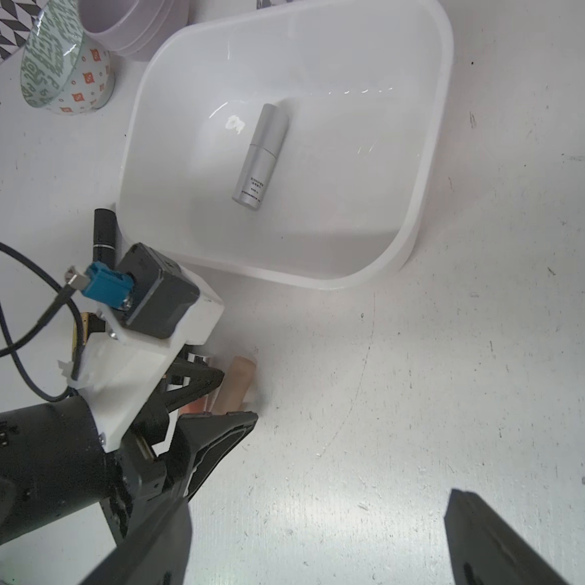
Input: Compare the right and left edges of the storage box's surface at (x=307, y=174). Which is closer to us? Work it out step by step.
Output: Normal (right, down, forward): (-0.44, -0.14, -0.89)
Result: the right edge
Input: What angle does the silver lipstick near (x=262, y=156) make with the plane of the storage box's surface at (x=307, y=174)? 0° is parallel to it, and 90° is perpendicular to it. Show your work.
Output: Ends: upper (x=280, y=100); lower (x=246, y=207)
Axis, lower to upper (right, down, forward): (0.33, -0.94, -0.01)
Other normal: (-0.44, -0.14, -0.89)
Result: 0 degrees
